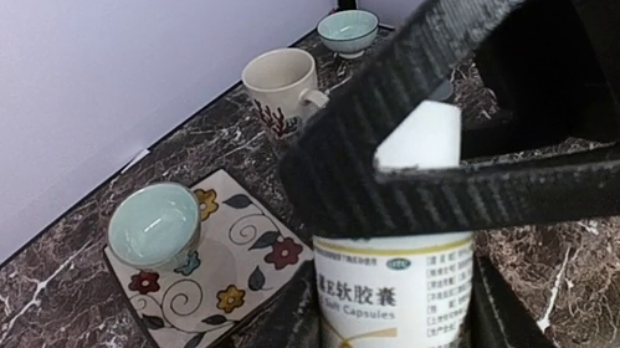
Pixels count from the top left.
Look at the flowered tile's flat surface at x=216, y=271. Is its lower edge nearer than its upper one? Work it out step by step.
Normal (right, down, forward): [-0.20, -0.66, -0.72]
Result: Yes
